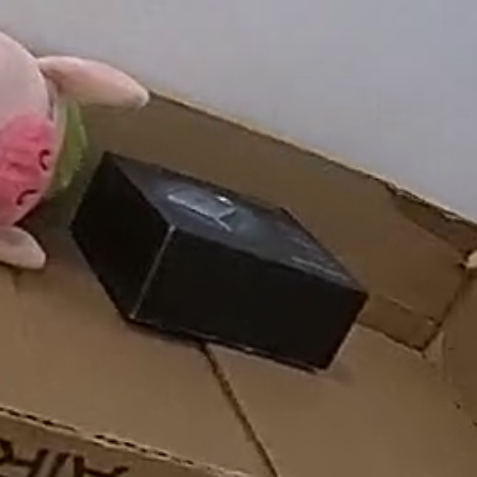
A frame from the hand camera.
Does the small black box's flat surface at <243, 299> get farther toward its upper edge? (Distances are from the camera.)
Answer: no
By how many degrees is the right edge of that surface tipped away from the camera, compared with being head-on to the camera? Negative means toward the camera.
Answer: 23
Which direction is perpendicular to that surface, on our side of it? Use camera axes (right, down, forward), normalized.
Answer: (0.35, 0.39, -0.85)
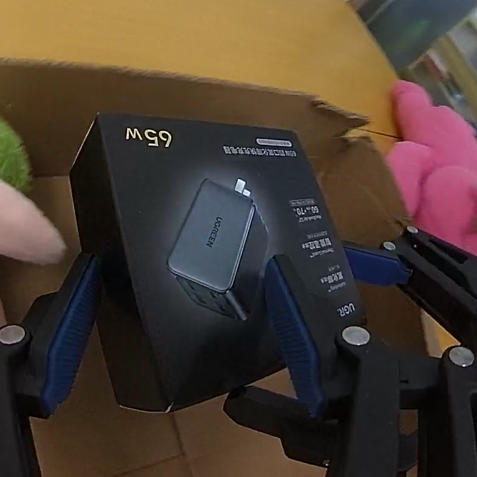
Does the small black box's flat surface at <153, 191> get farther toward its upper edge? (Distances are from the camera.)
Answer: yes
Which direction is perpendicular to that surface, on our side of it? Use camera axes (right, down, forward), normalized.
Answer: (0.62, -0.27, -0.74)
